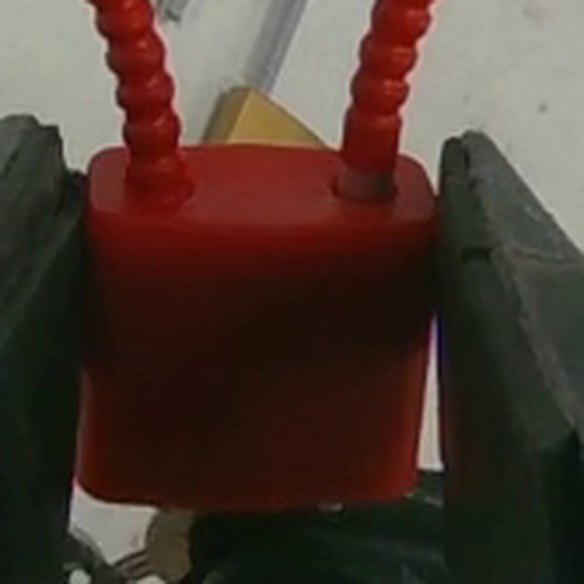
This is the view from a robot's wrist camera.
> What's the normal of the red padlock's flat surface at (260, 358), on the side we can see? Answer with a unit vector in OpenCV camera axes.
[0.16, 0.51, -0.85]
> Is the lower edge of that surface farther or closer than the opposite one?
farther
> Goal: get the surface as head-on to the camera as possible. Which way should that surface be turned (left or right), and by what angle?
turn it 10 degrees left
